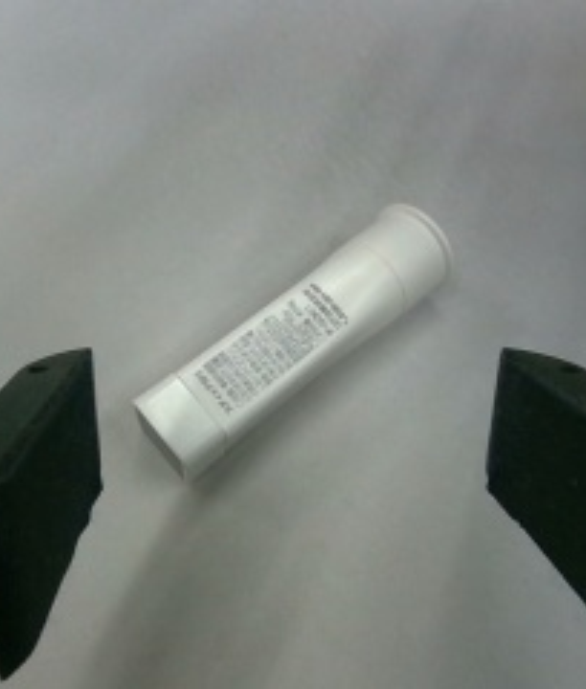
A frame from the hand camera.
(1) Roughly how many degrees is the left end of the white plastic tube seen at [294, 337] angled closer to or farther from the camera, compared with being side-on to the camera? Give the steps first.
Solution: Ends: left [155, 442]; right [439, 229]
Axis, right to left (right, down, forward): (-0.75, 0.57, -0.33)
Result: 21° closer
